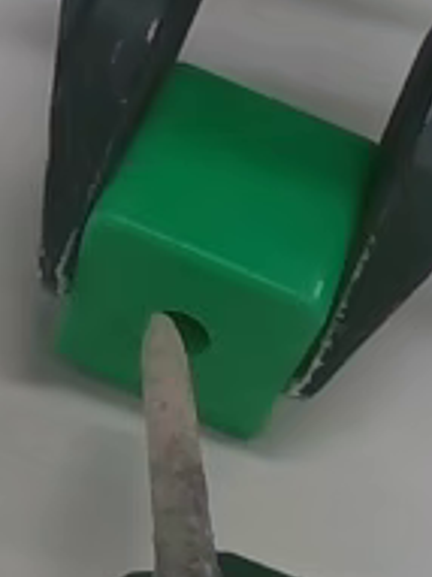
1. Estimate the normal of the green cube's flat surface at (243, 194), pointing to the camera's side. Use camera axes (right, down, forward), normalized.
[0.24, -0.63, -0.74]
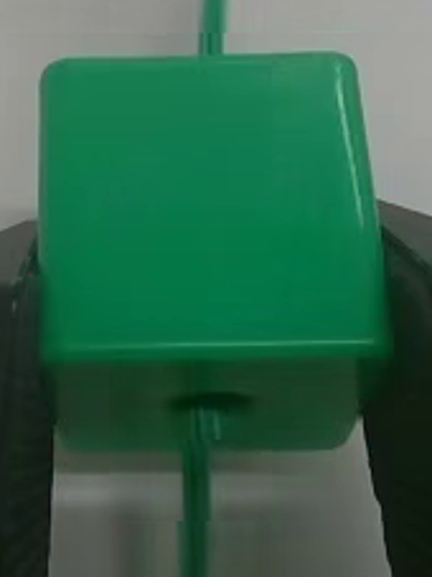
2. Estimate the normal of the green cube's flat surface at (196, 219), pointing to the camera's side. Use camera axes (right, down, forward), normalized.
[0.03, -0.37, -0.93]
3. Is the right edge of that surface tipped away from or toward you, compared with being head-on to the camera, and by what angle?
away from me by 1 degree
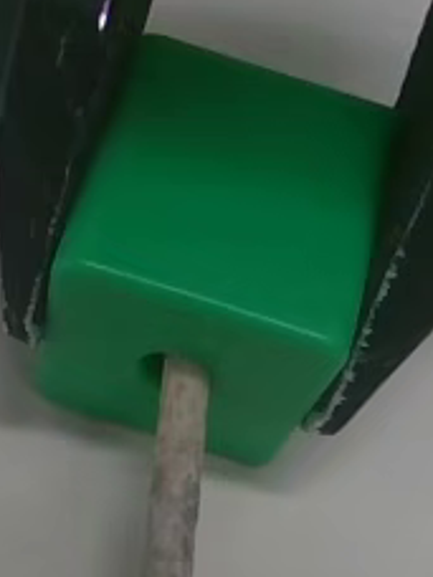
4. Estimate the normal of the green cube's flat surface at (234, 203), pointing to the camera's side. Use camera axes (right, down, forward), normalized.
[0.22, -0.57, -0.79]
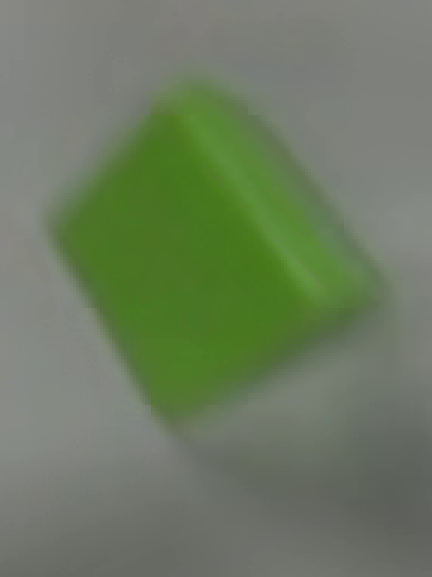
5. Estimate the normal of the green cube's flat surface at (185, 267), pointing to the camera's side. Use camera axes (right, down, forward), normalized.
[-0.68, 0.14, -0.71]
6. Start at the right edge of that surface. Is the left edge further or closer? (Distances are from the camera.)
further
